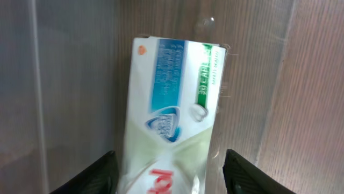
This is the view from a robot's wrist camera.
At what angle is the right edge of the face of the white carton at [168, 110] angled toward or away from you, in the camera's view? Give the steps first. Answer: Normal (right, down, forward): x=-0.03, y=0.19, z=-0.98
Result: toward by 3°
